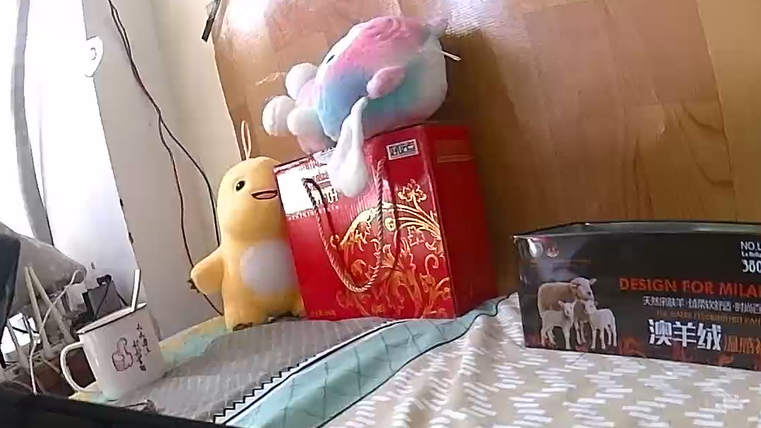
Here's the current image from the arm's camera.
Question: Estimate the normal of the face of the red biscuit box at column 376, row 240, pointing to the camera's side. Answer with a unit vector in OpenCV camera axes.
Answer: [-0.57, 0.13, -0.81]

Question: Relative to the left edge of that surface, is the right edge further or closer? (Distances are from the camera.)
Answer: closer

